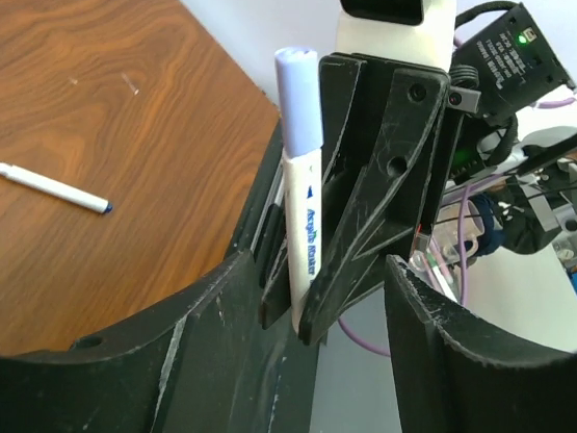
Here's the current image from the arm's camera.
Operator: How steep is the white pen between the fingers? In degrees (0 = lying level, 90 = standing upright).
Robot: 42°
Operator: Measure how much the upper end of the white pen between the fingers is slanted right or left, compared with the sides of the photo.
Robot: 0°
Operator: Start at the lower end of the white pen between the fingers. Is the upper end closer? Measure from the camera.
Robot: Yes
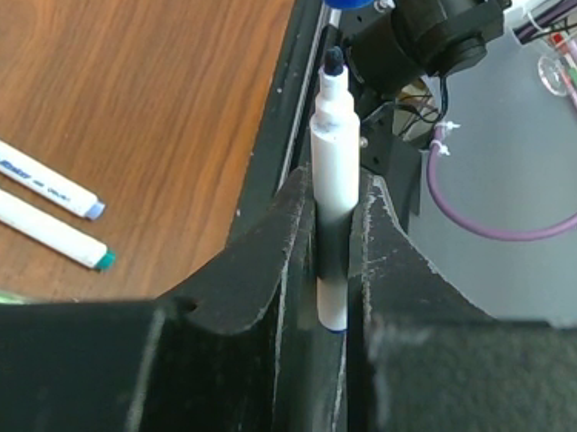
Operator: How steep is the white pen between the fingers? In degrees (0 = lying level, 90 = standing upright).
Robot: 45°
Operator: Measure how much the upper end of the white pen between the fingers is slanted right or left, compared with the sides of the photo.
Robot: Right by 2°
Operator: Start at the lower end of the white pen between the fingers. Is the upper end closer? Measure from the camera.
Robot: Yes
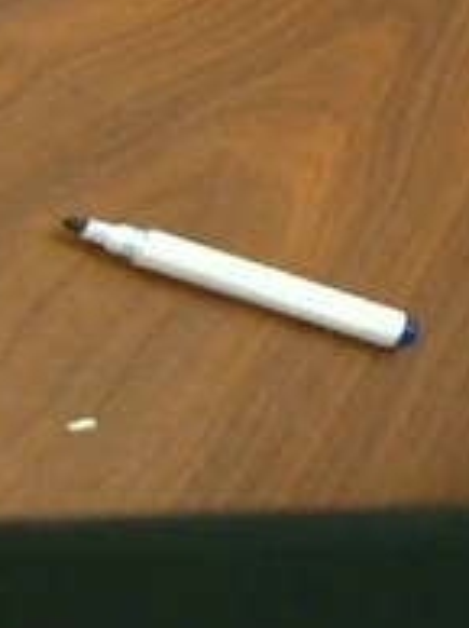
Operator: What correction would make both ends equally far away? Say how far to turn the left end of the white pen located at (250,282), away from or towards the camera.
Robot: Turn it away from the camera by 15°
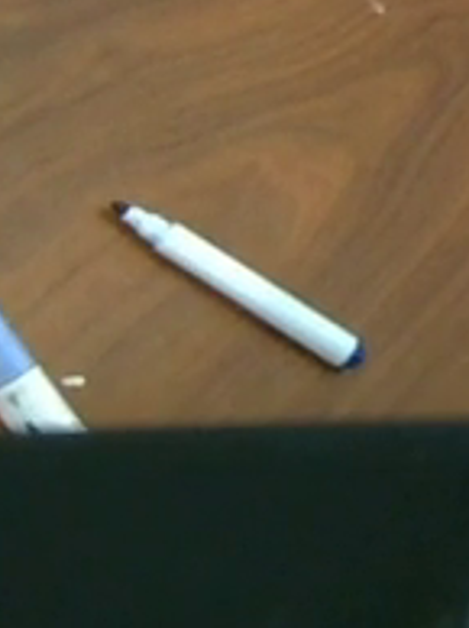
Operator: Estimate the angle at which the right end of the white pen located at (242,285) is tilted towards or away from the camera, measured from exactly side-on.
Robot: Away by 16°
